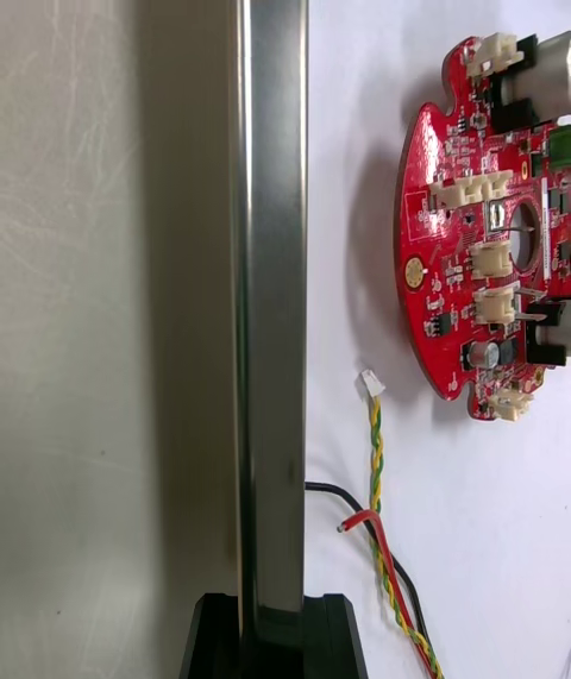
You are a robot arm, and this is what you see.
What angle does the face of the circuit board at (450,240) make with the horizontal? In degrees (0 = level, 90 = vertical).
4 degrees

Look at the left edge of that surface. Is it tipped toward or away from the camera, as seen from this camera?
Toward the camera

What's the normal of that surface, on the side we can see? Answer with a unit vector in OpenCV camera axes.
(0.43, 0.07, -0.90)

